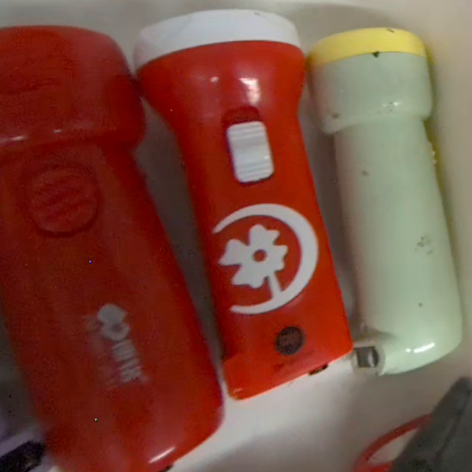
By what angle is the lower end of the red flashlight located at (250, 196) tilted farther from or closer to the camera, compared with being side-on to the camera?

Closer by 3°.

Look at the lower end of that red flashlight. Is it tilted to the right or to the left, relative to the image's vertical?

Right.

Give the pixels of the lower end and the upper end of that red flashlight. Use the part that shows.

(291, 381) and (209, 10)

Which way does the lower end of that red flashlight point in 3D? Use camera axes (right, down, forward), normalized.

[0.25, 0.97, -0.01]

